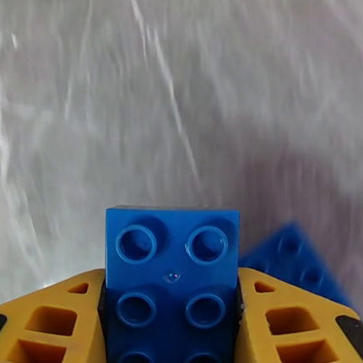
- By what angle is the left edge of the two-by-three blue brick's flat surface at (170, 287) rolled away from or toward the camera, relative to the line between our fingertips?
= away from the camera by 1°
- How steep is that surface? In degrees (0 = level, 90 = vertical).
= 10°
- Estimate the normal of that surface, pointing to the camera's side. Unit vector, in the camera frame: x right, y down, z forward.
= x=0.02, y=-0.08, z=-1.00
